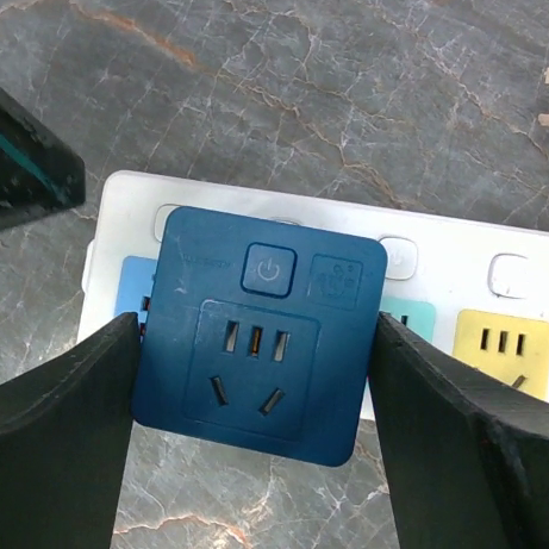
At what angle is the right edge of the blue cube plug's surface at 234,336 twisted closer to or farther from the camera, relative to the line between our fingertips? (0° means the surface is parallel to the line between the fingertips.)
5 degrees closer
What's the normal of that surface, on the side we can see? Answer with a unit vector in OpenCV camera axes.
x=-0.06, y=-0.05, z=-1.00
